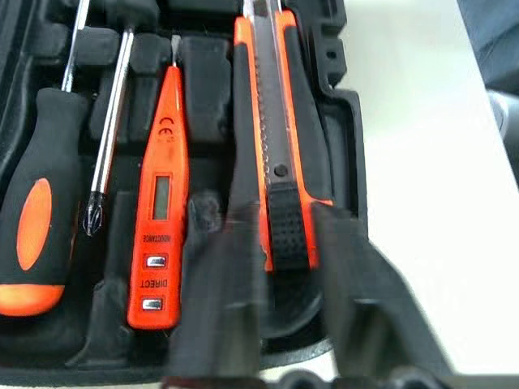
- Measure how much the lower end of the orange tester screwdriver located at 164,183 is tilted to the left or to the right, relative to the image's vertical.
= To the left by 5°
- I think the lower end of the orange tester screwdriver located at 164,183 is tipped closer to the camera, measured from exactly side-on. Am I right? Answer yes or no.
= Yes
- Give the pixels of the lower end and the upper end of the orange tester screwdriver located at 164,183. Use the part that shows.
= 152,329 and 177,35
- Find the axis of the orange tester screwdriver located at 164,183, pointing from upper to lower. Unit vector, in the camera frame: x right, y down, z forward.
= (0.03, 0.93, -0.36)
